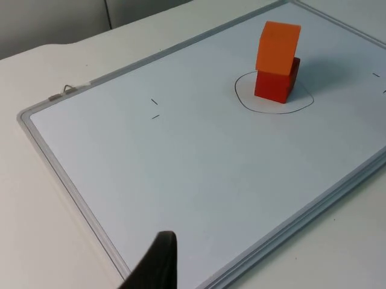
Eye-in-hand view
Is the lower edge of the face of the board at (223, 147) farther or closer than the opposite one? Closer.
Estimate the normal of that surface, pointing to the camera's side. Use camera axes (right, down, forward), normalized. (-0.03, -0.68, -0.74)
